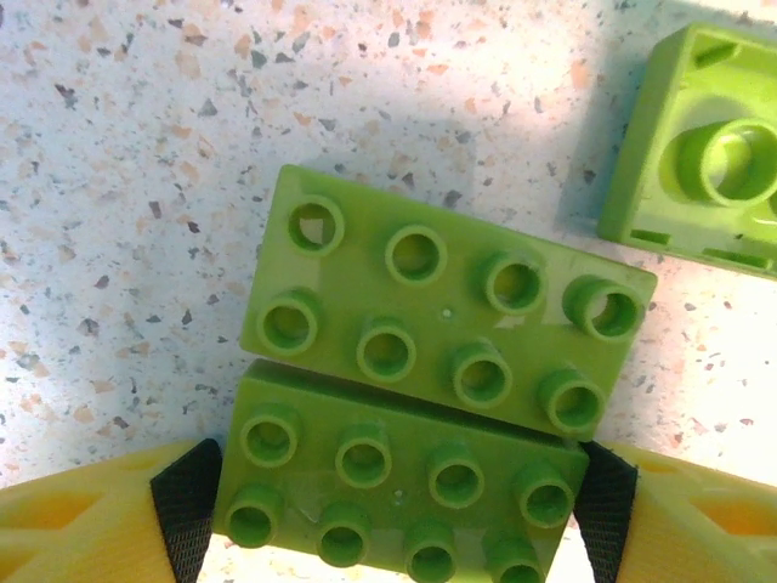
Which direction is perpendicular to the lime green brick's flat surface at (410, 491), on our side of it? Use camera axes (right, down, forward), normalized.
(0.01, 0.23, -0.97)
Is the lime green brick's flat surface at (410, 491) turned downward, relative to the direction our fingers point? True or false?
false
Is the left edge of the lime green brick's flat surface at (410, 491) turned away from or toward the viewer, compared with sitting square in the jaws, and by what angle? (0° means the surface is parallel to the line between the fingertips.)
2° toward the viewer
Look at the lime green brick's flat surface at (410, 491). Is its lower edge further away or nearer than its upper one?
further away
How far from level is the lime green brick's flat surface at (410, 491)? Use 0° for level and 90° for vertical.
2°
